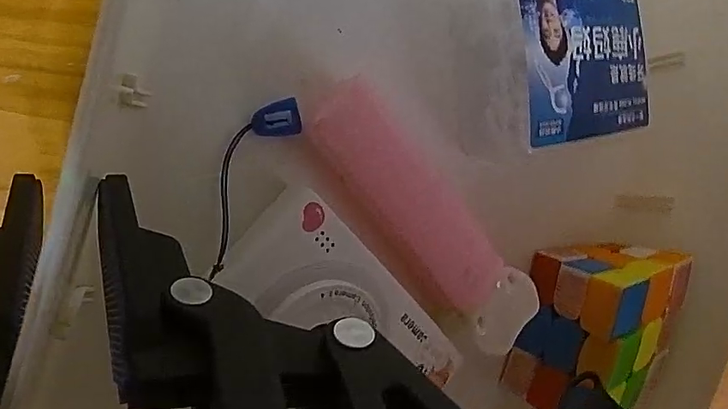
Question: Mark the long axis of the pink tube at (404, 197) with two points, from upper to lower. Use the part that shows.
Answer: (318, 94) and (482, 303)

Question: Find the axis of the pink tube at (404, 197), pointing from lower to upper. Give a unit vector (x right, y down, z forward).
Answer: x=-0.61, y=-0.69, z=-0.39

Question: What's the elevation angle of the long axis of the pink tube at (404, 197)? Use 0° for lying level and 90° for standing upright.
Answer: 2 degrees

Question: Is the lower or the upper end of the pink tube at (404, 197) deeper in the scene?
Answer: the lower end

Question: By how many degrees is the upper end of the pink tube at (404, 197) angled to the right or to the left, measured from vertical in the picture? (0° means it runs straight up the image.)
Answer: 38 degrees to the left

